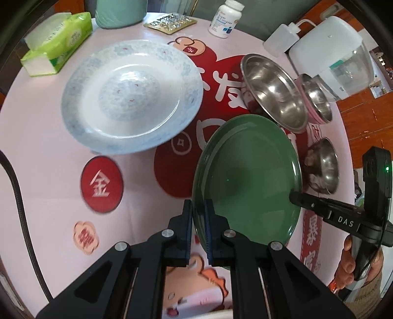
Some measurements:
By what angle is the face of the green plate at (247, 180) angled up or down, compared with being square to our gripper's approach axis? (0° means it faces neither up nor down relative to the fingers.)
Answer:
Up by 20 degrees
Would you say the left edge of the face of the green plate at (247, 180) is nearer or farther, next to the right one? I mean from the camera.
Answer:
Nearer
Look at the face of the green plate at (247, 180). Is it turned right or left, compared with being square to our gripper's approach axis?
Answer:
Right
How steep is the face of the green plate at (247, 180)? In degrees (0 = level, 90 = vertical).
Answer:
6 degrees
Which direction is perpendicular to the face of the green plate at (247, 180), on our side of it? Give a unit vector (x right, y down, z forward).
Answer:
(0.35, -0.11, -0.93)
